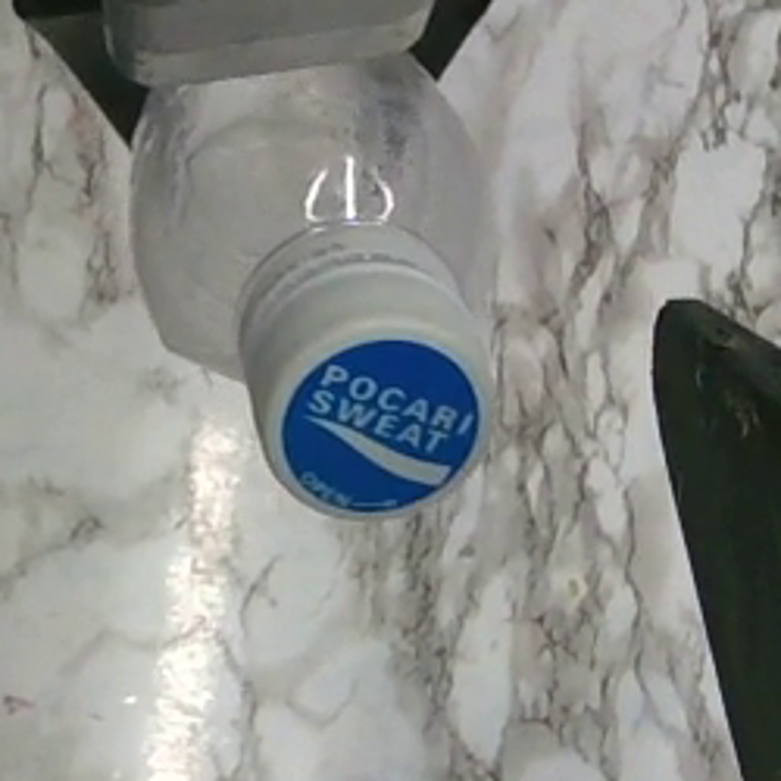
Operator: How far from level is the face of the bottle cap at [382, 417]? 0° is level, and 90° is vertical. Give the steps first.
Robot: Normal (right, down, forward): (0.17, 0.54, -0.82)
Up: (0.24, 0.14, -0.96)
Result: 25°.
